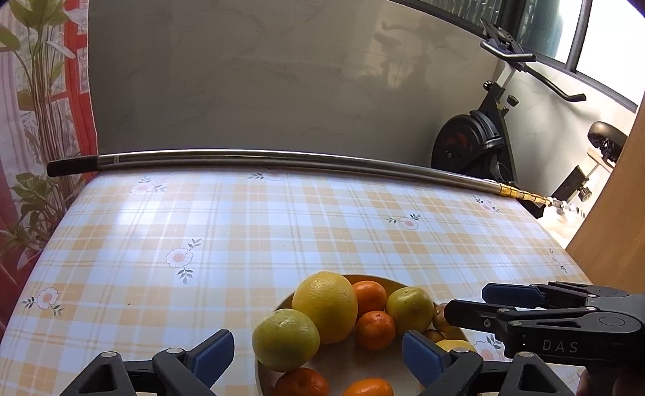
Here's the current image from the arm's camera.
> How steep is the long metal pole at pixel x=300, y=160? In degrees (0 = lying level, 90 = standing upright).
0°
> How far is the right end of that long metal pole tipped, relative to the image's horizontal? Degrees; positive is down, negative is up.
4
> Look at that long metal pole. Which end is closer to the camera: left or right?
left
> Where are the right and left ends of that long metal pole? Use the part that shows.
x=552, y=203 and x=46, y=170
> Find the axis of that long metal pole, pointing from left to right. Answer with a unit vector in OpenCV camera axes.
x=0.97, y=0.05, z=0.24
